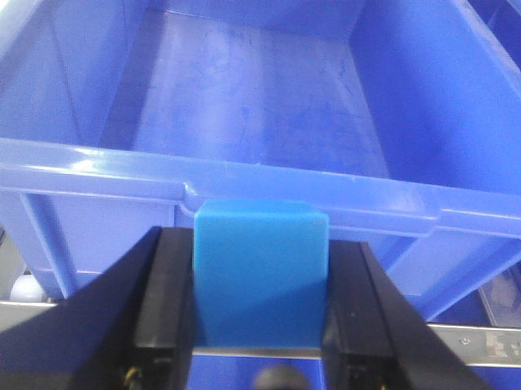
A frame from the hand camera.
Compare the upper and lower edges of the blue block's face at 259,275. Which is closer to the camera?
the upper edge

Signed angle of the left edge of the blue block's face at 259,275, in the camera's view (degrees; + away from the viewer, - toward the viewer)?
-3

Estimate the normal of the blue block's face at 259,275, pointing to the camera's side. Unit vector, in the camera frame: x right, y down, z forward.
x=0.05, y=0.28, z=-0.96

